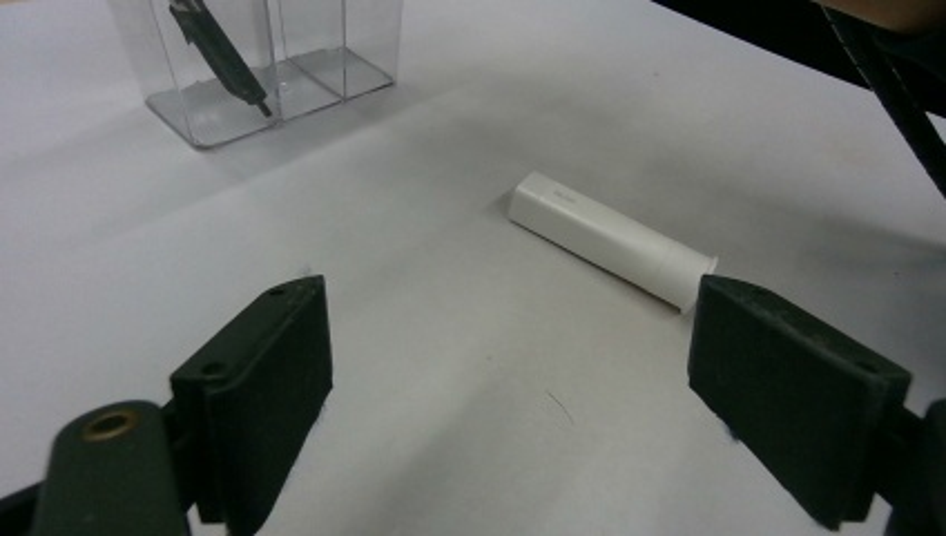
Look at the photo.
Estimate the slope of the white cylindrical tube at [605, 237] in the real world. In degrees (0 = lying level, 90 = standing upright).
3 degrees
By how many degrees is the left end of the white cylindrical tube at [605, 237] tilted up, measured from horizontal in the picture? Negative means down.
27
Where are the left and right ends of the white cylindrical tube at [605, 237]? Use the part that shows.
[514, 190] and [704, 287]
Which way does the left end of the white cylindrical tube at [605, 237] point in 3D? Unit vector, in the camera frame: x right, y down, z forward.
(-0.82, -0.48, 0.32)
